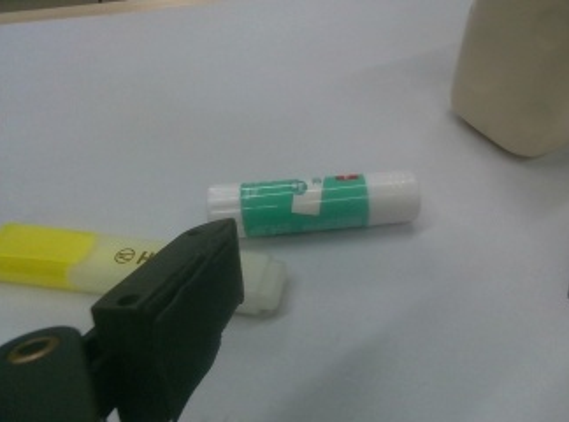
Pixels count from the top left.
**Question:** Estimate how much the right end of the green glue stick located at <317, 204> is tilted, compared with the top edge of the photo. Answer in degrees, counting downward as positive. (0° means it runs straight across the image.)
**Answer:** -5

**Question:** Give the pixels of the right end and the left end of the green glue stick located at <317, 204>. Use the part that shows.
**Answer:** <419, 196> and <208, 213>

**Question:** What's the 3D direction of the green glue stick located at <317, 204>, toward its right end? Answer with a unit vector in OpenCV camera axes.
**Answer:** x=1.00, y=-0.09, z=-0.04

